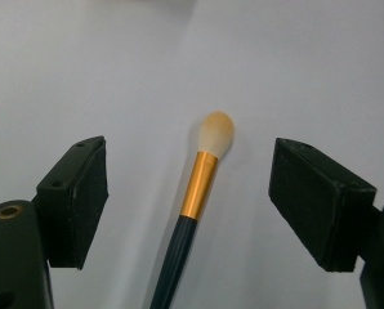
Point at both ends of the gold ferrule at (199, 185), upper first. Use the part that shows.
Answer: (209, 153) and (189, 217)
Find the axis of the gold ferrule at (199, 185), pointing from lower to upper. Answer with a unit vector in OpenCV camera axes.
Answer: (0.29, -0.87, 0.40)
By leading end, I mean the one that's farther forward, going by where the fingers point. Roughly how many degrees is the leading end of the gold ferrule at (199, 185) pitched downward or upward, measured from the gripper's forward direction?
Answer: upward by 49°
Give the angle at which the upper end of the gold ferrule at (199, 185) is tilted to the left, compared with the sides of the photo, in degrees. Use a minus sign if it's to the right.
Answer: -17
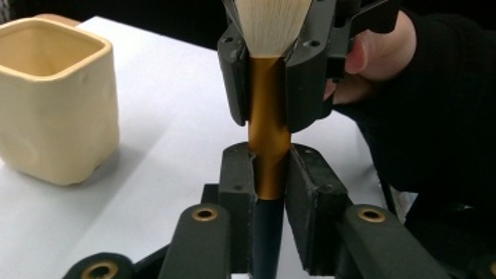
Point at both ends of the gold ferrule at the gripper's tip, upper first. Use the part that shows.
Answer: (264, 57) and (272, 199)
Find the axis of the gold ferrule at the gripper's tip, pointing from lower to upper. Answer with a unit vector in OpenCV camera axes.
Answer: (-0.07, -0.98, -0.17)
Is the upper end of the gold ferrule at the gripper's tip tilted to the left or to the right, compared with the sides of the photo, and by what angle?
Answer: to the left by 3°
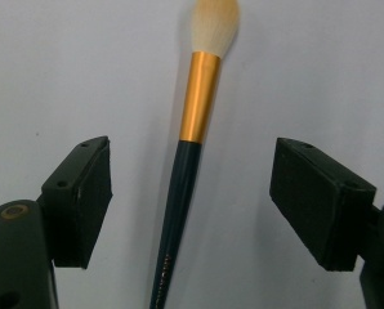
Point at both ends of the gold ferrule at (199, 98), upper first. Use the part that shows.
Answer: (208, 52) and (191, 141)
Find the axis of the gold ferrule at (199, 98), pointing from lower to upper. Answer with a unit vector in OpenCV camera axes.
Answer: (0.19, -0.98, 0.02)
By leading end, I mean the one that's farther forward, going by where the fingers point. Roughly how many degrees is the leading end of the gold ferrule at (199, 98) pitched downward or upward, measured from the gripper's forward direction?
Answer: upward by 72°
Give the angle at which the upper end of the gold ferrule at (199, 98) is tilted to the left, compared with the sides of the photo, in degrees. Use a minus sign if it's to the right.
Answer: -11
